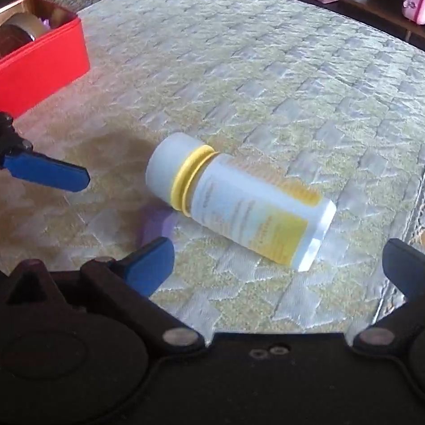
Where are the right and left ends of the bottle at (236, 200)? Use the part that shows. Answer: (322, 241) and (150, 157)
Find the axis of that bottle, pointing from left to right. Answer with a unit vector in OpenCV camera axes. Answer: (0.84, 0.43, -0.33)
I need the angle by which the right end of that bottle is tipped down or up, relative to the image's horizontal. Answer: down by 26°
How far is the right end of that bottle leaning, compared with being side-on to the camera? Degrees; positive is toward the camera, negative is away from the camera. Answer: 18
